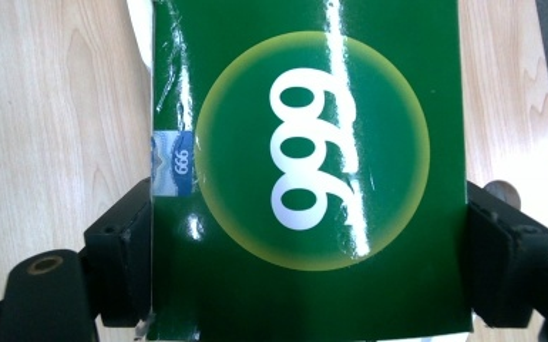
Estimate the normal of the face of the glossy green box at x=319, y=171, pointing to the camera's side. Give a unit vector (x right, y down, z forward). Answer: x=0.01, y=-0.02, z=-1.00
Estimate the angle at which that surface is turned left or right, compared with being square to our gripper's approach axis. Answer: right by 1 degree
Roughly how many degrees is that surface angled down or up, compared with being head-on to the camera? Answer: up by 1 degree
